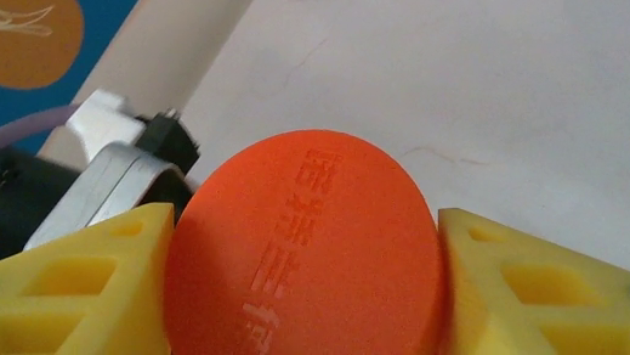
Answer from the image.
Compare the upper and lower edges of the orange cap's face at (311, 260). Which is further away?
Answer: upper
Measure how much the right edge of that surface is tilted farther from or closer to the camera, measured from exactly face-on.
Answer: 6 degrees closer
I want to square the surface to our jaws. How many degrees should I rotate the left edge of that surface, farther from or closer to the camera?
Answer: turn it 6 degrees closer to the camera
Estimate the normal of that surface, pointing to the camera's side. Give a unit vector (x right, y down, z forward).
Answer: x=-0.09, y=-0.46, z=-0.88
